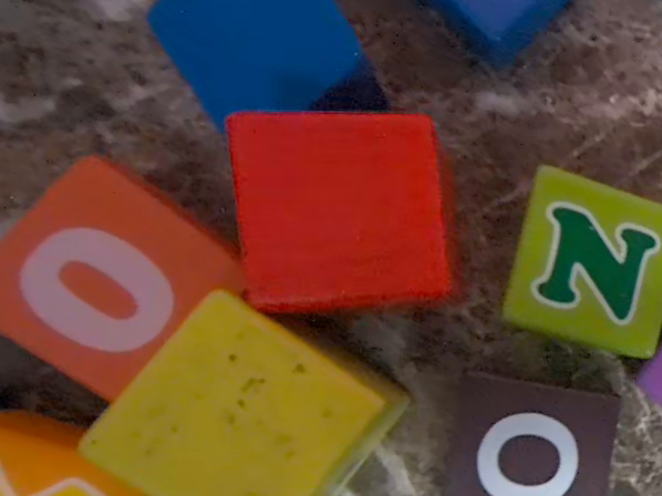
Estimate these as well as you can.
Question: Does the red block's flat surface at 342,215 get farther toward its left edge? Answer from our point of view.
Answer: yep

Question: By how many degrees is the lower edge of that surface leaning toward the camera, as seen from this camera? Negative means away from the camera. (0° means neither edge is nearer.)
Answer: 9

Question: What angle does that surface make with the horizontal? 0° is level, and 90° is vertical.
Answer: 1°

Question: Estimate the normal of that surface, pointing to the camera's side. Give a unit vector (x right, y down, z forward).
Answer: x=-0.21, y=-0.11, z=-0.97

